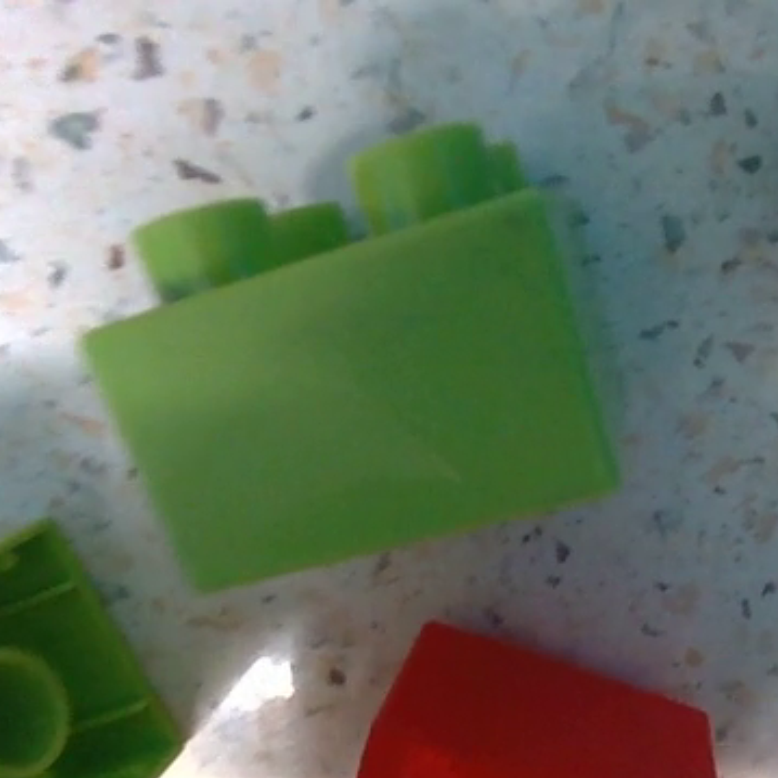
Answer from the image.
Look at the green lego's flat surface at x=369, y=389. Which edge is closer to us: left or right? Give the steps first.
Normal (right, down, forward): x=-0.27, y=0.20, z=-0.94
Result: right
